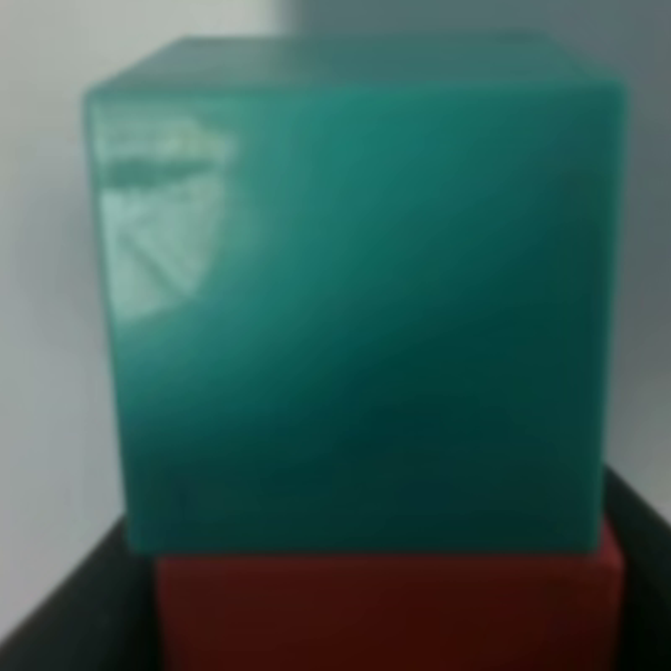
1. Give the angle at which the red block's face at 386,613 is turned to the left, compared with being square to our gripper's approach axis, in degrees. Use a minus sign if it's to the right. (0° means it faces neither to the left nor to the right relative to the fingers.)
2
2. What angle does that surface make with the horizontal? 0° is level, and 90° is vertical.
4 degrees.
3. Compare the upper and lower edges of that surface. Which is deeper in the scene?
Lower.
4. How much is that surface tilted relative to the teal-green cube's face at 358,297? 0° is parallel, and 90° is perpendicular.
1 degree.
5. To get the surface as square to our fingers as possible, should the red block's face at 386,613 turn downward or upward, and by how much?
Turn it 3 degrees down.
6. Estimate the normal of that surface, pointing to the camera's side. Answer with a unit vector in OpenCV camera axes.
x=-0.03, y=0.40, z=-0.92
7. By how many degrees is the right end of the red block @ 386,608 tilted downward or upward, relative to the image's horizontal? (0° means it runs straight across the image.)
0 degrees.
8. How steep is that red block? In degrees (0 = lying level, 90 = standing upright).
4 degrees.
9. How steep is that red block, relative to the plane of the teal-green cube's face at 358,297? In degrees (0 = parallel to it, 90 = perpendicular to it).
1 degree.
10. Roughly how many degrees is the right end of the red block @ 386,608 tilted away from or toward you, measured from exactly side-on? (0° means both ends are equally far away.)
0 degrees.
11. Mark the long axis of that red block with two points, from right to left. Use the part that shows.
626,609 and 153,609
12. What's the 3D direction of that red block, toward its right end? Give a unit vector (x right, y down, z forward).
x=1.00, y=-0.02, z=-0.04
